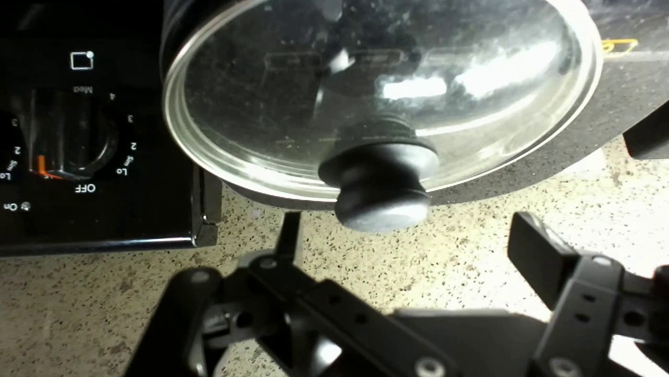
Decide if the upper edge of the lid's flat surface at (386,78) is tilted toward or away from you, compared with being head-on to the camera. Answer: Toward me
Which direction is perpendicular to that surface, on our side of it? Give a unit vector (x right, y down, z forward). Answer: [0.04, 0.90, -0.43]
